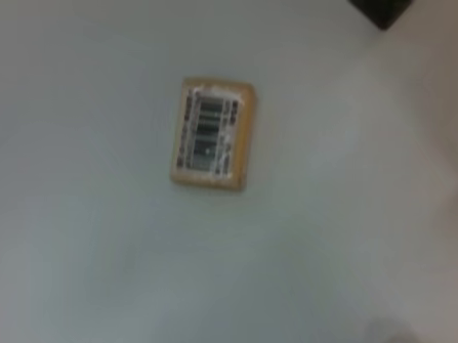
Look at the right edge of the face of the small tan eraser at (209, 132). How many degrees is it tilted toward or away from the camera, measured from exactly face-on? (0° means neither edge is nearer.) toward the camera by 6 degrees
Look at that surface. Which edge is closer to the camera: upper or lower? the lower edge
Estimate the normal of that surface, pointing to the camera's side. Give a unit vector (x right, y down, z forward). (-0.07, -0.13, -0.99)
